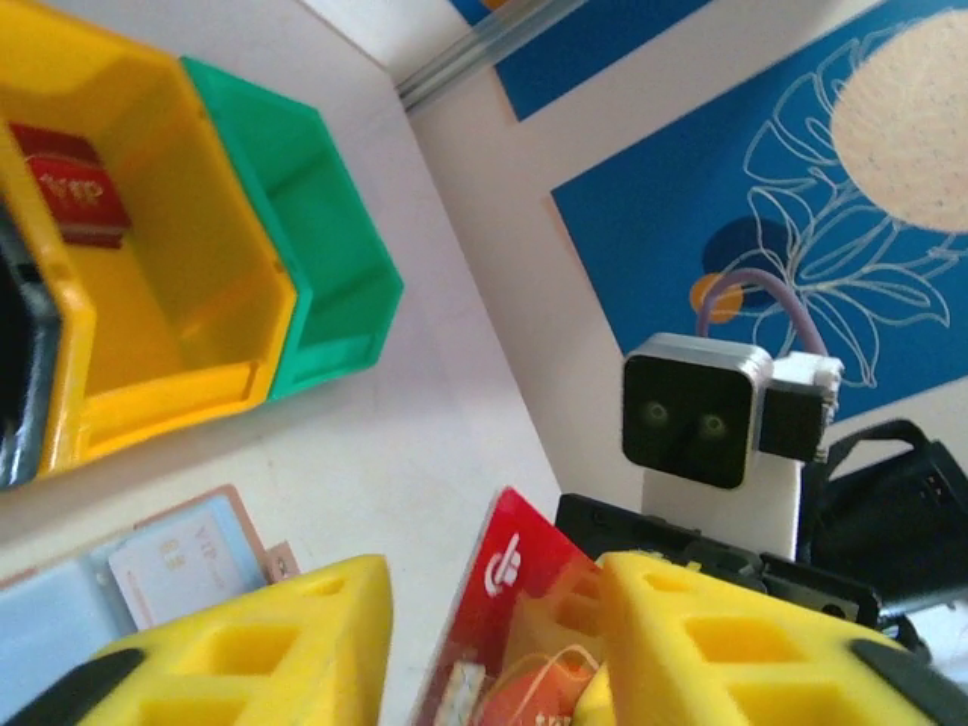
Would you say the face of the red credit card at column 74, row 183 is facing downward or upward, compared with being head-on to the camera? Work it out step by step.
Normal (right, down, forward): x=0.89, y=-0.31, z=-0.33
Result: Up.
